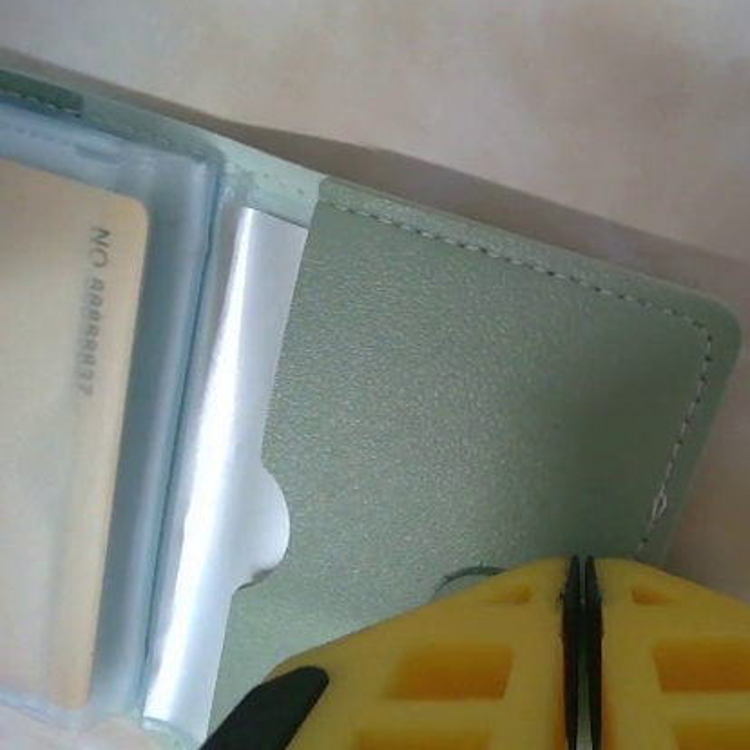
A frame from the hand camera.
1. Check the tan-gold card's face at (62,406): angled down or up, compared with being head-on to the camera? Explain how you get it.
Normal (right, down, forward): (-0.41, 0.30, -0.86)
Result: Down.
